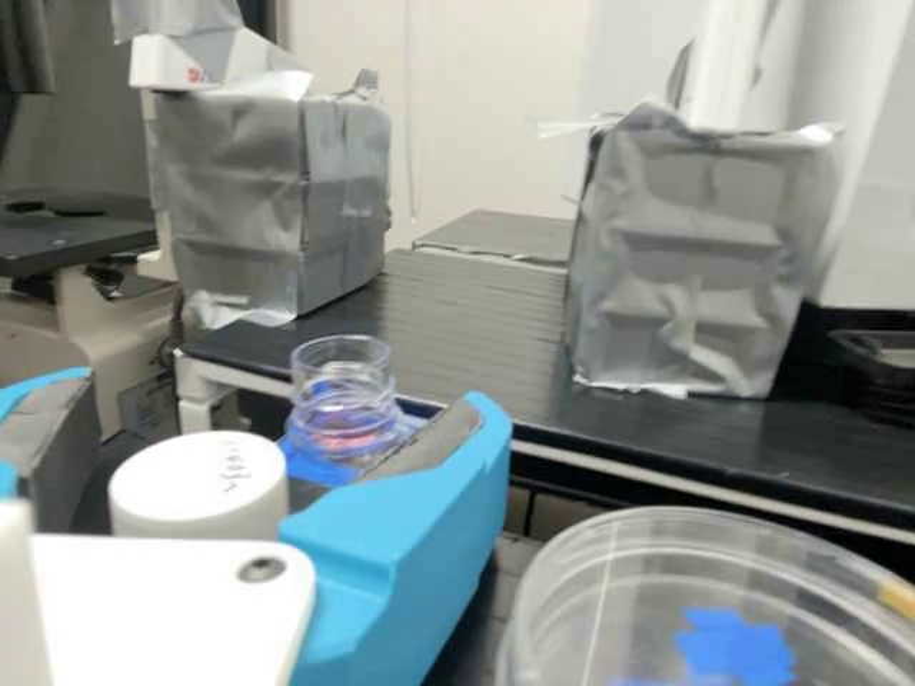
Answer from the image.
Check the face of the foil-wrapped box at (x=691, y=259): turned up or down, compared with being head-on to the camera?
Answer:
down
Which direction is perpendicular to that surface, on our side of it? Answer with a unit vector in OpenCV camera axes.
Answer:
(-0.11, 0.34, -0.94)
